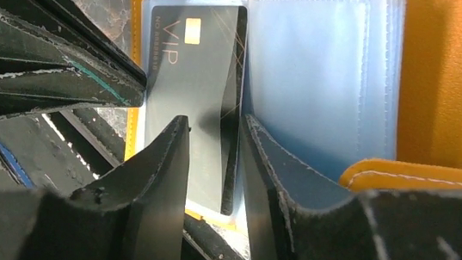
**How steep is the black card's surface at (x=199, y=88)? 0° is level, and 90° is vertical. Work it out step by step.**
Normal (right, down, forward): [-0.61, 0.12, -0.79]
Up: [-0.58, 0.17, -0.80]
Result: 3°.

